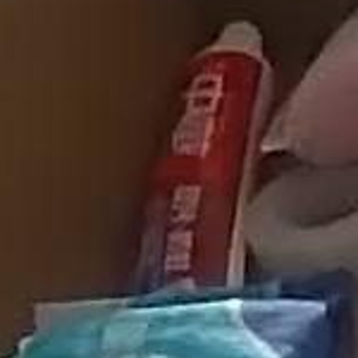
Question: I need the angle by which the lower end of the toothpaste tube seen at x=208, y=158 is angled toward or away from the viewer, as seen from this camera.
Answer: toward by 48°

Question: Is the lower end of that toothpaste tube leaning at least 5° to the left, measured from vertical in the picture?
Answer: yep

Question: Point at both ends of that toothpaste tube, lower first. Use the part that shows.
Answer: x=175, y=295 and x=245, y=22

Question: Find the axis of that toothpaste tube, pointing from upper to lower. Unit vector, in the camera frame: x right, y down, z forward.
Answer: x=-0.18, y=0.67, z=-0.72

